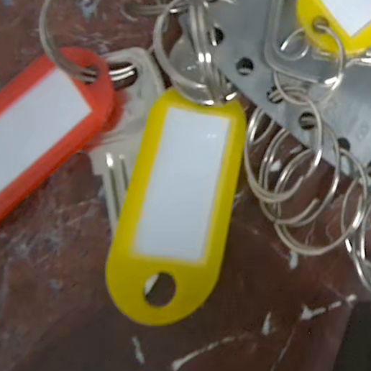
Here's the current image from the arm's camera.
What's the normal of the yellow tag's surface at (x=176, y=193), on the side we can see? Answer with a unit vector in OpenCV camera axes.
(-0.18, -0.05, -0.98)
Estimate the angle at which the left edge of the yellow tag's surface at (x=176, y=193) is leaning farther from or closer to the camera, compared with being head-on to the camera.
Farther by 11°
